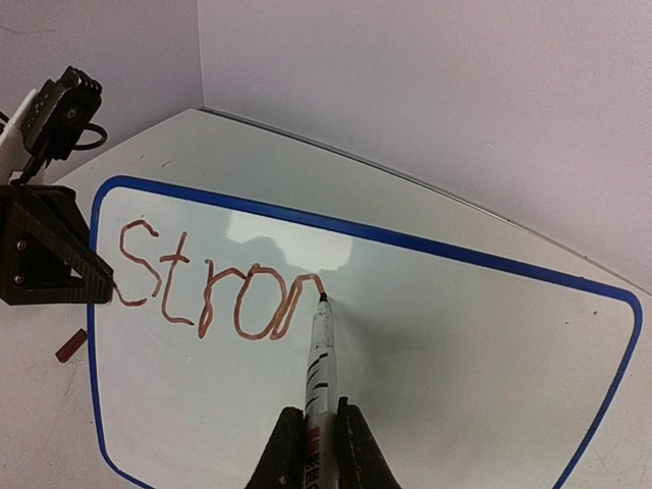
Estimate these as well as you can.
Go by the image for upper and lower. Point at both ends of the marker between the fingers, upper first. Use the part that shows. column 322, row 293 and column 320, row 488
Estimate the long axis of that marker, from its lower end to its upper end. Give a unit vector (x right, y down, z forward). [-0.01, -0.35, 0.94]
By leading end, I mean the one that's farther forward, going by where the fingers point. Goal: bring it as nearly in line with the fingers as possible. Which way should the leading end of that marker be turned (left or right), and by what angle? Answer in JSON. {"turn": "left", "degrees": 1}
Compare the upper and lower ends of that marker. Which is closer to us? The lower end
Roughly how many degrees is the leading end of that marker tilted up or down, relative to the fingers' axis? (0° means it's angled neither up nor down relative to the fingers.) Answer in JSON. {"direction": "down", "degrees": 6}
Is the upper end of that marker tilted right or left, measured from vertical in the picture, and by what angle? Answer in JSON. {"direction": "right", "degrees": 1}
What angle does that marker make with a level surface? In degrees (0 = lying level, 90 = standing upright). 22 deg
